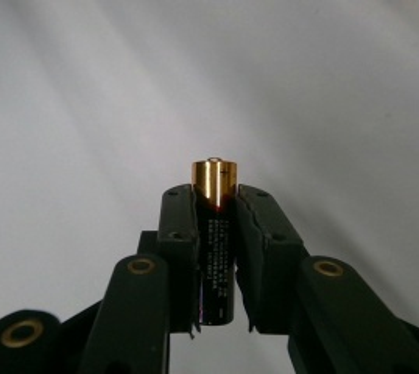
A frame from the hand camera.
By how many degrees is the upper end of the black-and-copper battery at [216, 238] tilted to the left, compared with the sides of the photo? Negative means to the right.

2

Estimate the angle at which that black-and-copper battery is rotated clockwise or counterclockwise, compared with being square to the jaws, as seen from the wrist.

1 degree CCW

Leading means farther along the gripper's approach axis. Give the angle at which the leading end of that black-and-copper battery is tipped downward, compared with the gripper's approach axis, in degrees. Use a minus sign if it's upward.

-63

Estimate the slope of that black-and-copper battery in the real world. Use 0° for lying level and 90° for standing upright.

5 degrees

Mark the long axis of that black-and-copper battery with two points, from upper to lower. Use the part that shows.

[213, 158] and [219, 325]

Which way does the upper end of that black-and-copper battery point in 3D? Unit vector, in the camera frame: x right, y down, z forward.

(-0.03, -0.99, 0.16)

